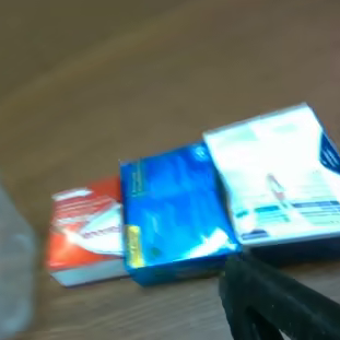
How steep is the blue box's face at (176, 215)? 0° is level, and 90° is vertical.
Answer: 1 degree
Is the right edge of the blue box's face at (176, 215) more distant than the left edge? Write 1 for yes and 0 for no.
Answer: 0
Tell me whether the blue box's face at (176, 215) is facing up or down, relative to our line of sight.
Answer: Up
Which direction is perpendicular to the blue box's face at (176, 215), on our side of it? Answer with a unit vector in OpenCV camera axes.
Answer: (-0.30, -0.61, -0.73)
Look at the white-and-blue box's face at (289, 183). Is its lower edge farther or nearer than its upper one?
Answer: Nearer
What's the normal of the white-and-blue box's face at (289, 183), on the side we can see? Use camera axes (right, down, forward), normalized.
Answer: (-0.25, -0.62, -0.75)
